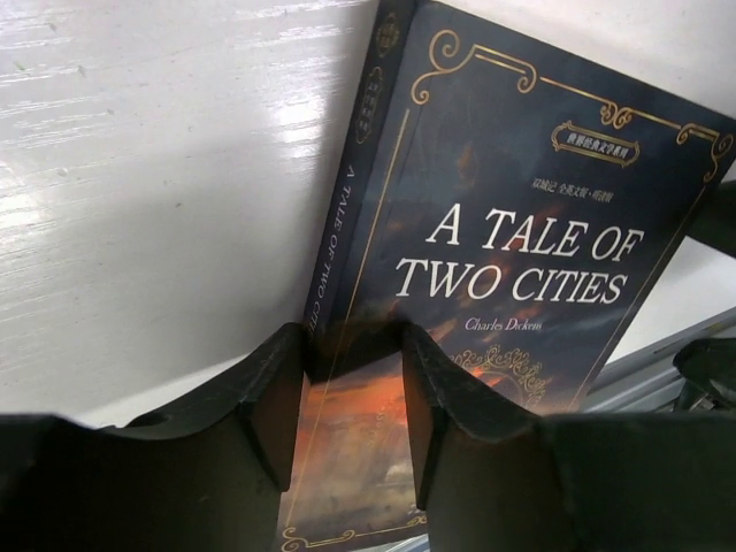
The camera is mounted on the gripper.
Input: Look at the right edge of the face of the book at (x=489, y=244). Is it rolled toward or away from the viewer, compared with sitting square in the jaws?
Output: Away
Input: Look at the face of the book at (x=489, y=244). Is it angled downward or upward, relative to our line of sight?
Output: Down
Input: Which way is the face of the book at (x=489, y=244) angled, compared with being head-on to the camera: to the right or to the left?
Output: Right
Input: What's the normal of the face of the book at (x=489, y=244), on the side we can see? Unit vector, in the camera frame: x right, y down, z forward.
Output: [0.38, 0.49, -0.78]
